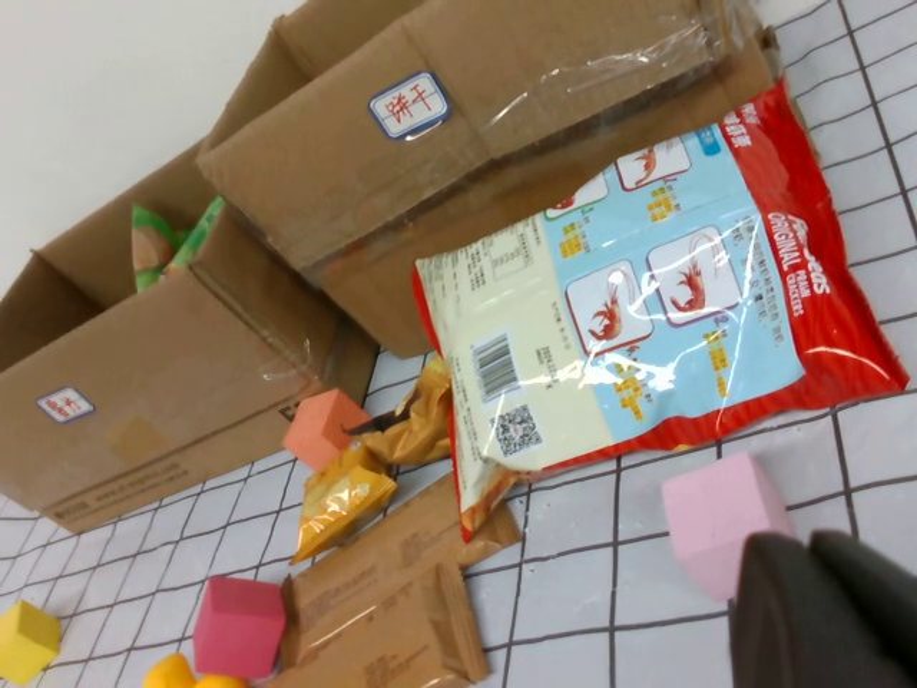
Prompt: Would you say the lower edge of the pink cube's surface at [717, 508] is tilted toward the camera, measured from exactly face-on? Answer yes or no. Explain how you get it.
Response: Normal (right, down, forward): (-0.54, -0.63, -0.56)
Result: Yes

